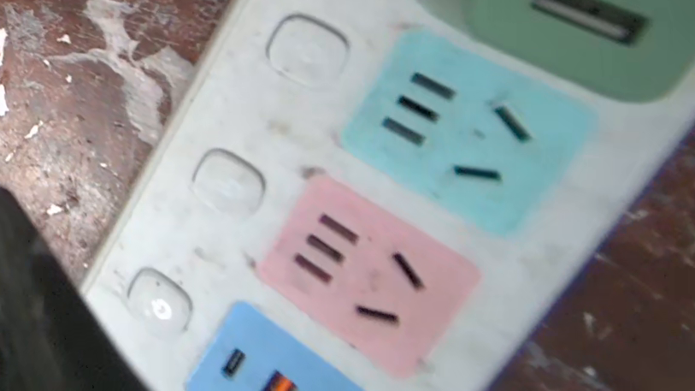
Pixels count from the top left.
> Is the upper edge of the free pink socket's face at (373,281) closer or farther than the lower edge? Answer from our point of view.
Closer
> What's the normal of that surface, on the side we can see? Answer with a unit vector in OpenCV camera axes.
[0.04, 0.35, -0.93]
